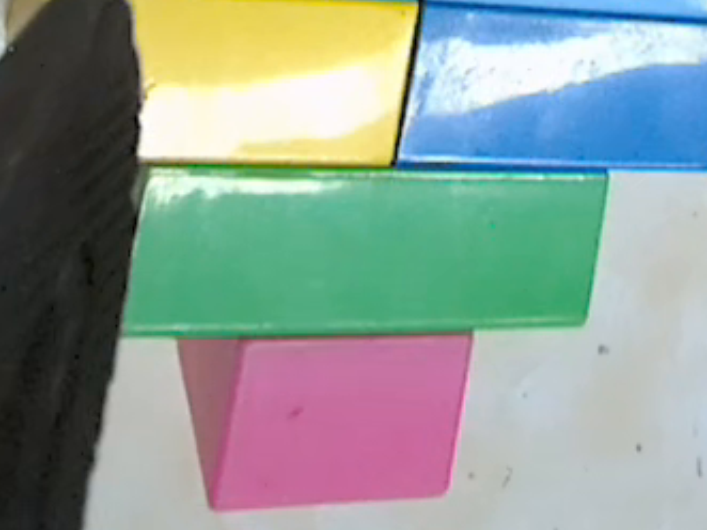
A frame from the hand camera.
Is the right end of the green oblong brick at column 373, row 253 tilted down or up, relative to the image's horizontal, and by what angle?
0°
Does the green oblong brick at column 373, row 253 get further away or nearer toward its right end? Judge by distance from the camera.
further away
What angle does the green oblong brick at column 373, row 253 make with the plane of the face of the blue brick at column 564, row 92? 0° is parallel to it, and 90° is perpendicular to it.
2°
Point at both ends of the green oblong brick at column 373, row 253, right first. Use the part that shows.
column 611, row 255 and column 130, row 252
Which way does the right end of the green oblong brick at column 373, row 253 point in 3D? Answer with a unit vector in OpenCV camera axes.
x=0.94, y=0.03, z=0.33
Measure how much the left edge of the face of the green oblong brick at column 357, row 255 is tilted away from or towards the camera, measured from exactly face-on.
18° towards the camera
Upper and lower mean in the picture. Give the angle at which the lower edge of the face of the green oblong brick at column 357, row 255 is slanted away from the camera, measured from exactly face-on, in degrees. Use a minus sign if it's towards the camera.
29
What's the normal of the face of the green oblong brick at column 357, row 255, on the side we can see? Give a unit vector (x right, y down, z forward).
x=0.28, y=0.47, z=-0.84
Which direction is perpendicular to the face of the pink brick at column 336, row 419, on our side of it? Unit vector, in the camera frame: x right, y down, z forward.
x=0.26, y=0.50, z=-0.83
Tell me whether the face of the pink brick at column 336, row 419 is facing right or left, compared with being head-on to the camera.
right
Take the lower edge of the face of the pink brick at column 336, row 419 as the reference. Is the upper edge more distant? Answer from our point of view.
no
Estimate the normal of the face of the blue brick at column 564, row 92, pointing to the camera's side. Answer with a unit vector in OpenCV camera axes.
x=0.31, y=0.47, z=-0.82
